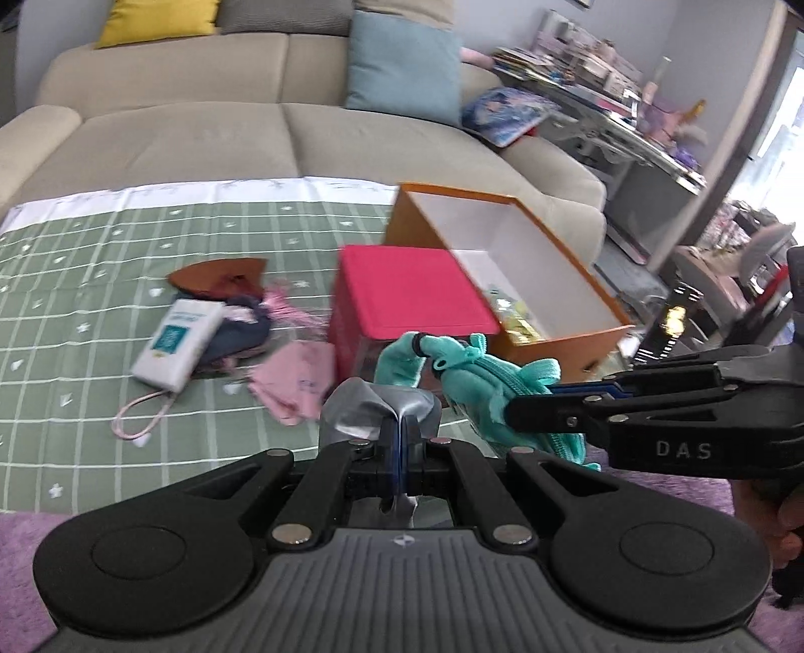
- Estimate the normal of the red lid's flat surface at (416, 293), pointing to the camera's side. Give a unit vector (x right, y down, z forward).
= [0.26, -0.68, -0.69]
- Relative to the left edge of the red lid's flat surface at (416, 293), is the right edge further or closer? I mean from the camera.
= Further
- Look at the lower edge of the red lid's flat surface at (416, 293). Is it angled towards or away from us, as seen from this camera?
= Towards
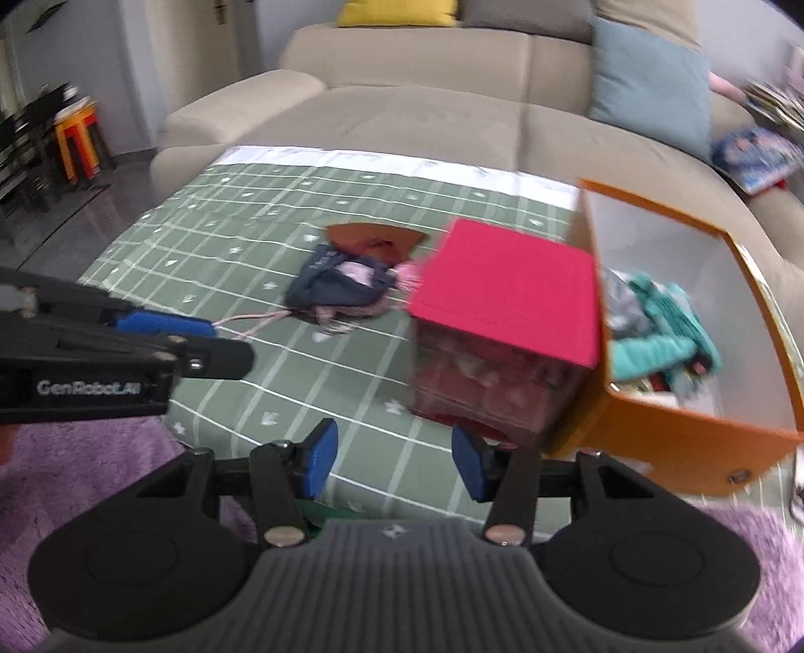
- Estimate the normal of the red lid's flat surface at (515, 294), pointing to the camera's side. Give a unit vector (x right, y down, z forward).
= [-0.01, -0.66, -0.75]
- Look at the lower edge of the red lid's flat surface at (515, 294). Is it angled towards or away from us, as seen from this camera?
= Towards
